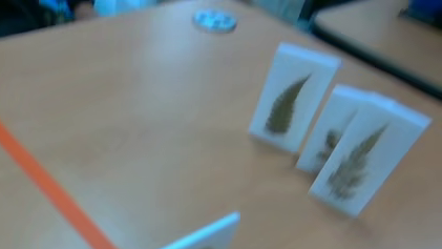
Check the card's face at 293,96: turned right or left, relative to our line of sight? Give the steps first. Normal (right, down, forward): x=-0.32, y=0.37, z=-0.87
Result: Left
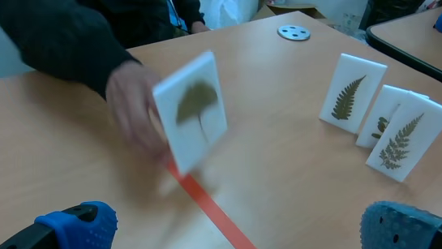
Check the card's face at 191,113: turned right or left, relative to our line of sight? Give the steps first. Normal (right, down, forward): x=0.81, y=0.22, z=-0.54
Result: Right
